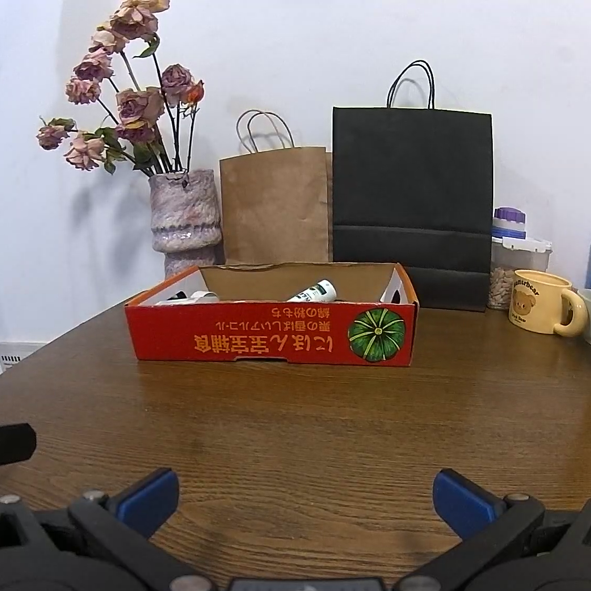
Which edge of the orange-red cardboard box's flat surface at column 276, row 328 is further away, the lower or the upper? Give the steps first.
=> Normal (right, down, forward): [-0.16, 0.32, -0.93]
Result: Lower
